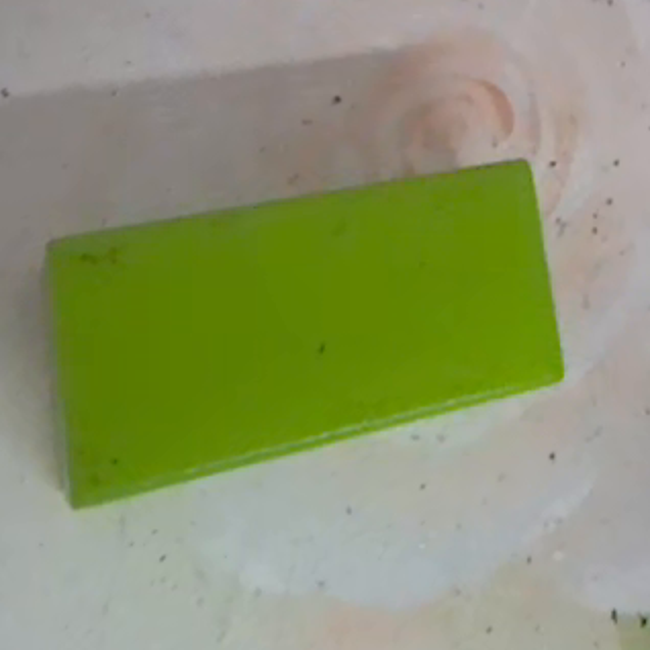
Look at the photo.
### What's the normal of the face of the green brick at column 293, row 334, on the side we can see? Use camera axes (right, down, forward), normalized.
x=0.18, y=-0.06, z=-0.98

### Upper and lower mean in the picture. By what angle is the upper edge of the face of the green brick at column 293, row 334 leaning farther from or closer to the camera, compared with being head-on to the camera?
3° farther

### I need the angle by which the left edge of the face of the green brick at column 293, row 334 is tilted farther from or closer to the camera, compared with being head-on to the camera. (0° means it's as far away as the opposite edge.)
9° closer

